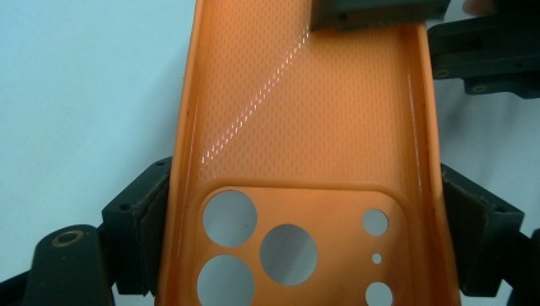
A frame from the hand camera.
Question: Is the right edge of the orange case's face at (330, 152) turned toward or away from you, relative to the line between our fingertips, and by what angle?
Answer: 3 deg away

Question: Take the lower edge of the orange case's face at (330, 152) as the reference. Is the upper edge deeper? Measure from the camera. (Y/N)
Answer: Y

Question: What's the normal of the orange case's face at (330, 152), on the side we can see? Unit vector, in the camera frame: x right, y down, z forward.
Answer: [0.06, -0.24, -0.97]

